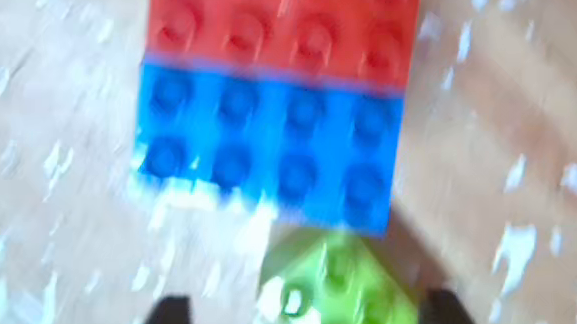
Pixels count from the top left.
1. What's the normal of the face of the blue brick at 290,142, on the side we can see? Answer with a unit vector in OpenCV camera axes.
x=-0.02, y=0.36, z=-0.93
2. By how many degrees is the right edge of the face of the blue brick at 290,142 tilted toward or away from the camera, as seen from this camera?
toward by 1 degree
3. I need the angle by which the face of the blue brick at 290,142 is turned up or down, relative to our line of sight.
down by 19 degrees
